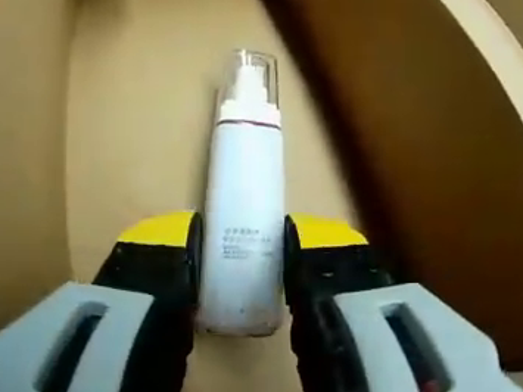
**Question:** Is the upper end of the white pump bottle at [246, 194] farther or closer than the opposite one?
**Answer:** Farther.

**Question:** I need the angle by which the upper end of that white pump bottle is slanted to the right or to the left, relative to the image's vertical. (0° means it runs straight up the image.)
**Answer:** Right by 3 deg.

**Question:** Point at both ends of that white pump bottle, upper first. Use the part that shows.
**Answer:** [252, 50] and [237, 334]

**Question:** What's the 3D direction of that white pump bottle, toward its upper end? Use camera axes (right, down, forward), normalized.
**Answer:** x=0.03, y=-0.96, z=0.27

